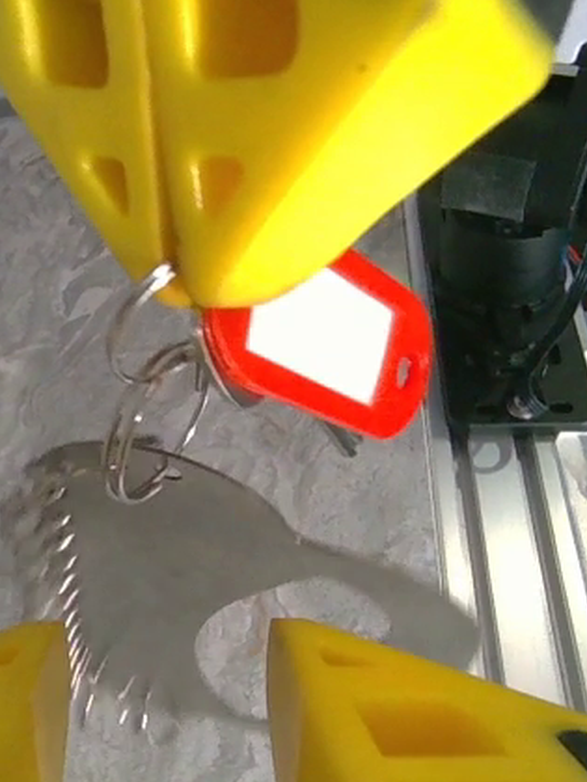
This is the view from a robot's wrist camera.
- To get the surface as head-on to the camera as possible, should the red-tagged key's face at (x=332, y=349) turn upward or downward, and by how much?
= turn it 3 deg upward
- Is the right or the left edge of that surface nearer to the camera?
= the left edge
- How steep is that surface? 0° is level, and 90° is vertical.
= 64 deg
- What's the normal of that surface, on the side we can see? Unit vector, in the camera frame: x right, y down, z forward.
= [0.76, 0.07, -0.64]
